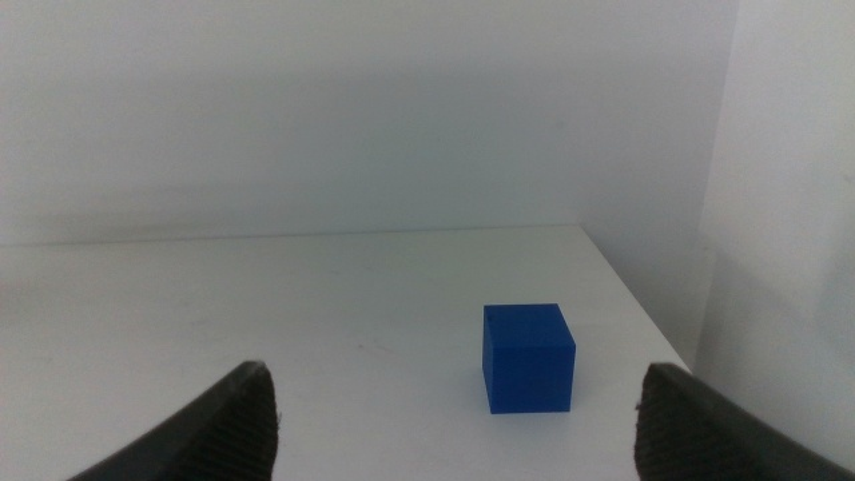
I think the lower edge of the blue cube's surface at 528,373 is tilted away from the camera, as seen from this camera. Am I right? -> yes
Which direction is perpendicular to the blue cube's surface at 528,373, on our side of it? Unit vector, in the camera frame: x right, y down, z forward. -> (0.02, 0.42, -0.91)
